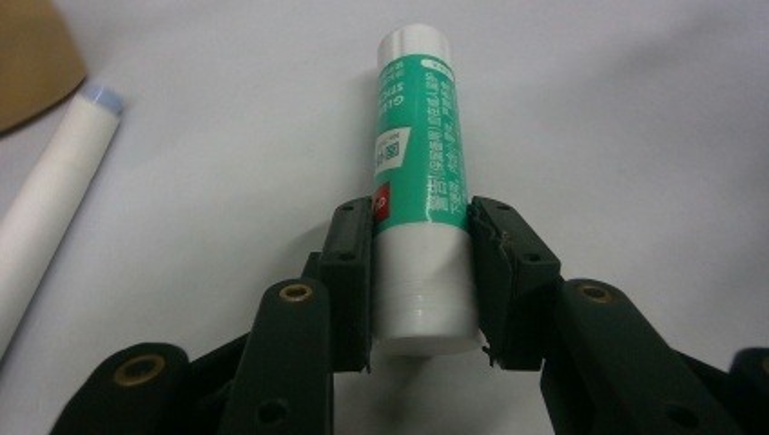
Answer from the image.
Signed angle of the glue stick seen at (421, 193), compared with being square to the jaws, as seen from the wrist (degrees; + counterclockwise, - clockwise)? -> 1
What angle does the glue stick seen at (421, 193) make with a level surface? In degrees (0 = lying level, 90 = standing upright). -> 1 deg
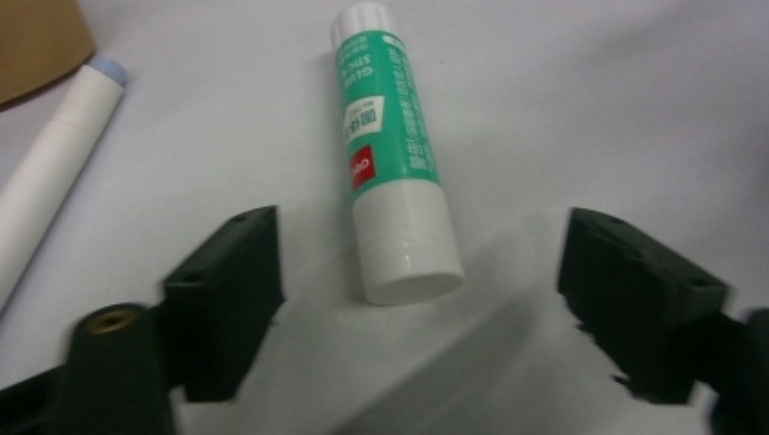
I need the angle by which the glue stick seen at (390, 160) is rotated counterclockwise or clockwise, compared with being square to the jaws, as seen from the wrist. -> counterclockwise by 12 deg
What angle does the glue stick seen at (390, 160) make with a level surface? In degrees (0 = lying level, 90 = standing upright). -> 1 deg
